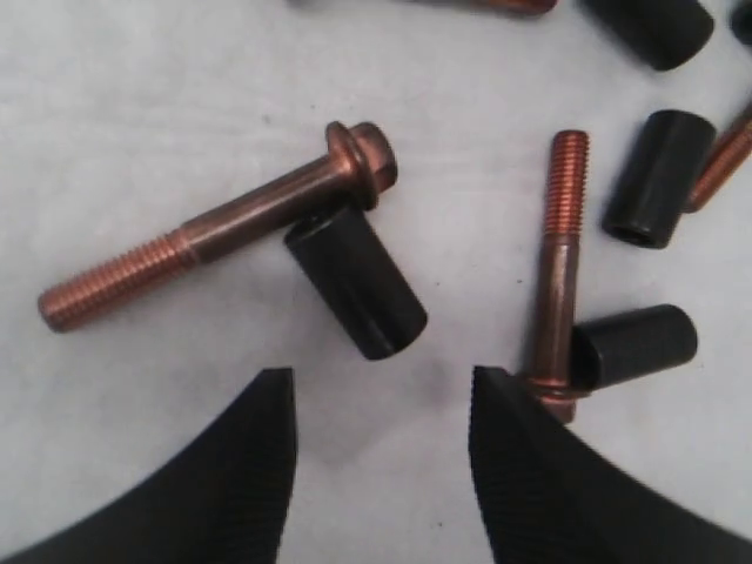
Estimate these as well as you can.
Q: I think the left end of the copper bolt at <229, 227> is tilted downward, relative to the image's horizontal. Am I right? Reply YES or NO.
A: YES
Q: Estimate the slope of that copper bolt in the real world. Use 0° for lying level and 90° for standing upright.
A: 6°.
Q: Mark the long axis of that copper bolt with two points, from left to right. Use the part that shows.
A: <44, 319> and <389, 146>
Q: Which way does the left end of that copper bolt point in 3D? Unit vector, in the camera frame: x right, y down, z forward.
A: [-0.86, 0.48, -0.16]
